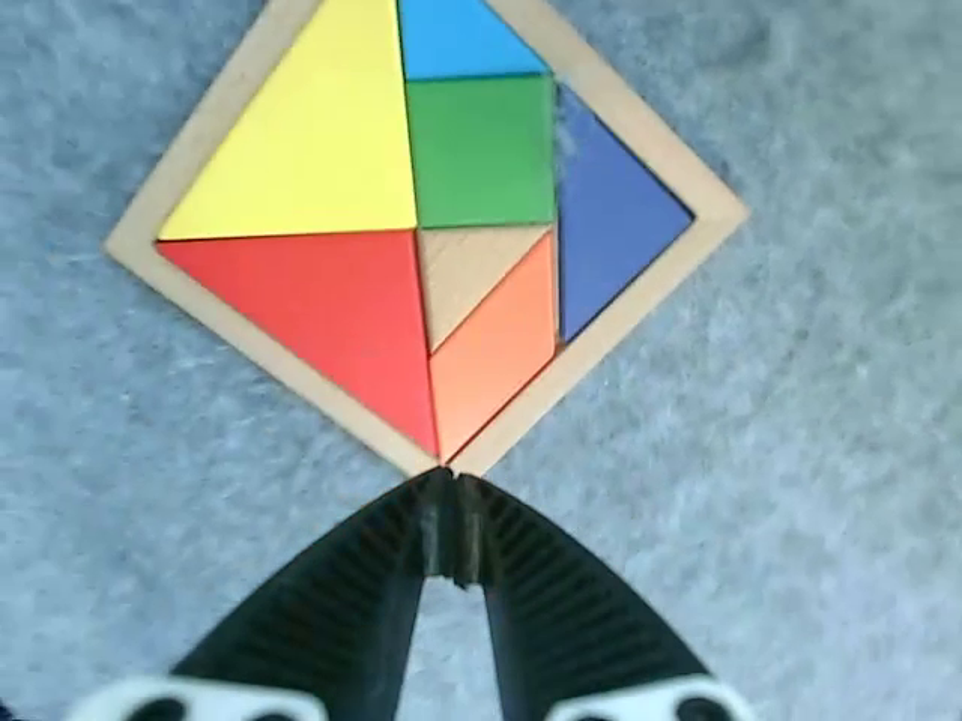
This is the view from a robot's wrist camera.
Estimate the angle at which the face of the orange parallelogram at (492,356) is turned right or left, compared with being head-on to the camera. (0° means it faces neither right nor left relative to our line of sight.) right by 1°
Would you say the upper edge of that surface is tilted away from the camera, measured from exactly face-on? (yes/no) no
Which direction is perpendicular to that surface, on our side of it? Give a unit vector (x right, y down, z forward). x=0.01, y=0.40, z=-0.91
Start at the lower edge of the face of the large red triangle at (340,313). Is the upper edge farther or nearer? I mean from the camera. nearer
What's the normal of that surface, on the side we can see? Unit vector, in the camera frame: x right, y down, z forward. x=-0.02, y=0.40, z=-0.92
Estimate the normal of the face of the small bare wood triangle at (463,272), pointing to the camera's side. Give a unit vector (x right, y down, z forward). x=0.00, y=0.40, z=-0.91
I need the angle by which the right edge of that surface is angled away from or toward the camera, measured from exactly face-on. toward by 1°
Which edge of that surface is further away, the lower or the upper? lower
